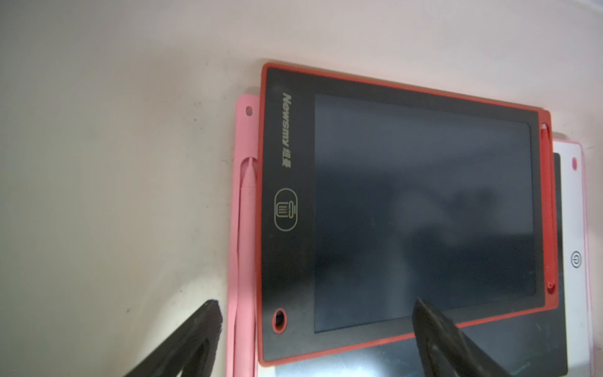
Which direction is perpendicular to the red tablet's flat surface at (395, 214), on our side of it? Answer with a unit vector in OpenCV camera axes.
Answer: x=0.21, y=-0.03, z=-0.98
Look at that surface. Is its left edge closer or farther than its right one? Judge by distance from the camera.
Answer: Closer.
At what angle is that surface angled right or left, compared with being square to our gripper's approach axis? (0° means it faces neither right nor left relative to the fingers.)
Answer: 17 degrees right.
